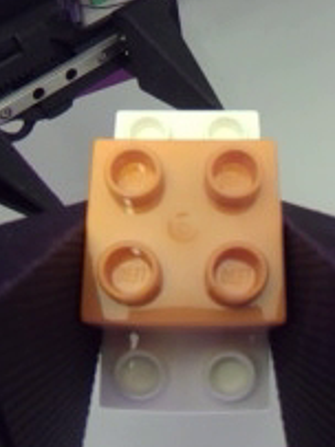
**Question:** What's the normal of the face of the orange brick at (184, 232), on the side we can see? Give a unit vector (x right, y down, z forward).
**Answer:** x=-0.10, y=-0.08, z=-0.99

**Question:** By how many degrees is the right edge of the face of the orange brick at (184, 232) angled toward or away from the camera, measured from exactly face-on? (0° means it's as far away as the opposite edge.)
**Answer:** toward the camera by 4°

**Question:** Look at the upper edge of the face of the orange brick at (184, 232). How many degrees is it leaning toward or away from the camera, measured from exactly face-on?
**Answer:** away from the camera by 3°

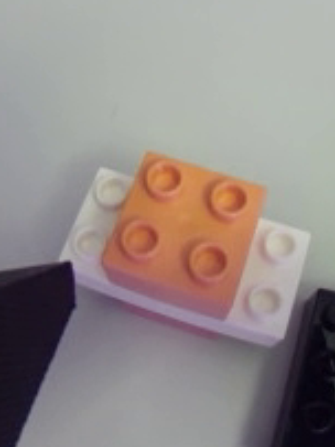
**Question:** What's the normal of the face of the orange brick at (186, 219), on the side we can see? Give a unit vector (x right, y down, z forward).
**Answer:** x=0.00, y=-0.35, z=-0.94

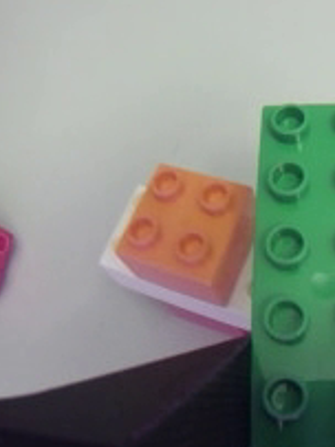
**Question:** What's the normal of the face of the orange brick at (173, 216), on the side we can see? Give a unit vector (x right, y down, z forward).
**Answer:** x=-0.28, y=-0.46, z=-0.85

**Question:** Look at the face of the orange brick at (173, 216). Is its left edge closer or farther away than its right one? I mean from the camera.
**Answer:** farther away

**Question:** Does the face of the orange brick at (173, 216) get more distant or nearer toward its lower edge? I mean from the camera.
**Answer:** nearer

